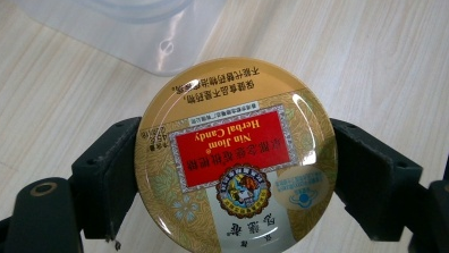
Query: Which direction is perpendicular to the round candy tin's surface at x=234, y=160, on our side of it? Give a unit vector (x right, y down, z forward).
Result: [0.06, -0.02, -1.00]
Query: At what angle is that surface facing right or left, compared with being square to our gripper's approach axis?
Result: 0°
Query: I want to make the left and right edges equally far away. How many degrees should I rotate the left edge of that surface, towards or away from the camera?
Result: turn it away from the camera by 6°
